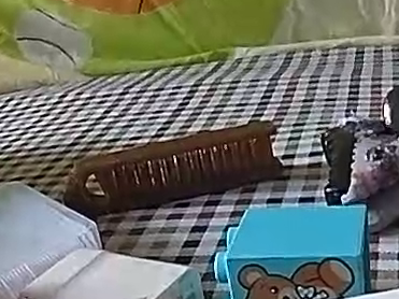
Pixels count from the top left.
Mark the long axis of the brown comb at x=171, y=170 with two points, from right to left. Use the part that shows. x=279, y=147 and x=63, y=196
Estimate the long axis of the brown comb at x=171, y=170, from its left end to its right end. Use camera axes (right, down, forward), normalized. (0.98, -0.21, 0.06)
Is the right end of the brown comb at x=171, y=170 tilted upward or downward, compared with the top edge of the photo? up
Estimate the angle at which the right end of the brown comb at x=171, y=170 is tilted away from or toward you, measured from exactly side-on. 1° away
